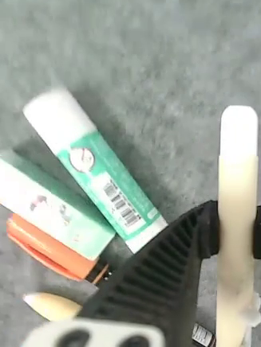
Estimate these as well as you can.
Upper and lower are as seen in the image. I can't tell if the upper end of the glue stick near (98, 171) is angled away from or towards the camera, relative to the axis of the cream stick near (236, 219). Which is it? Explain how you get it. Ends: upper (41, 94); lower (150, 241)
Axis, lower to upper (right, down, forward): (-0.56, -0.83, -0.02)
Other ends: upper (238, 106); lower (233, 346)
Other axis, lower to upper: (-0.04, -0.97, -0.22)
Result: Away.
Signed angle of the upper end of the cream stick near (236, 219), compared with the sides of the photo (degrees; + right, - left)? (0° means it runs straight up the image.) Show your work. Ends: upper (238, 106); lower (233, 346)
Result: 1
